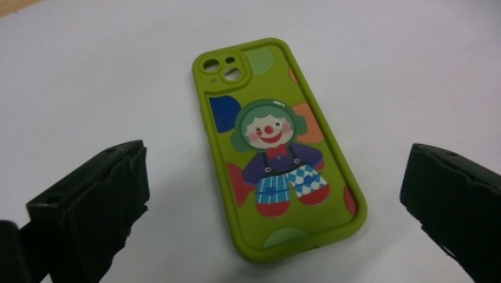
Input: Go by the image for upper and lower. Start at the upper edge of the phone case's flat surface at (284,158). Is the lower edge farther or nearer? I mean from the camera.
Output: Nearer
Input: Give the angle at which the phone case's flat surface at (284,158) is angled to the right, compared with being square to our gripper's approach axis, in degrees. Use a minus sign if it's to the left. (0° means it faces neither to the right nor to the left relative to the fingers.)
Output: -4
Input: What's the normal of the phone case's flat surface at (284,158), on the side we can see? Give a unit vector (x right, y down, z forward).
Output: x=-0.05, y=-0.46, z=-0.89
